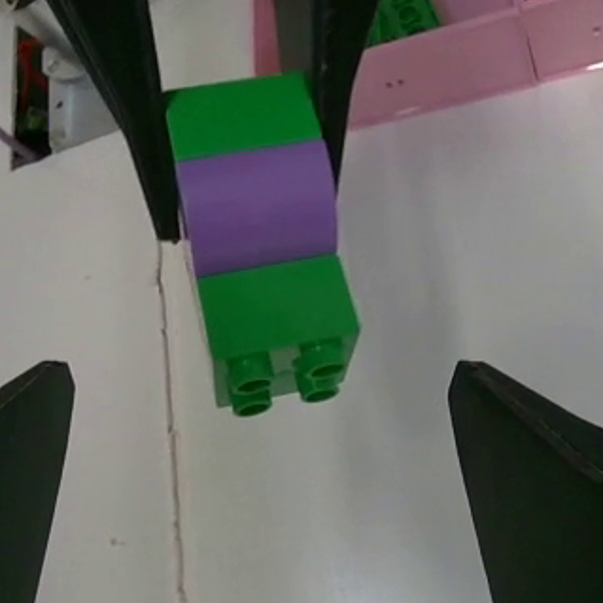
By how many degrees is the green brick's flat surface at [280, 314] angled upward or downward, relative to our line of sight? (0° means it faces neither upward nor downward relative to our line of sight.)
24° up
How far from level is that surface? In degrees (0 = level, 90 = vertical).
28°
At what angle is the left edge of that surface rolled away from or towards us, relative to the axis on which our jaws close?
1° towards
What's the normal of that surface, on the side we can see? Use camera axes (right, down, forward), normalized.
x=0.06, y=-0.42, z=-0.91
